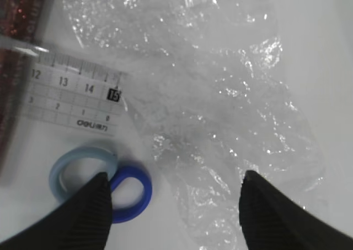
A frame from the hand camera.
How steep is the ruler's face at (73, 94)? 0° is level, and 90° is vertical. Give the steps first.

Normal (right, down, forward): x=0.14, y=0.35, z=-0.93
Up: x=0.18, y=0.38, z=-0.91
Result: 3°

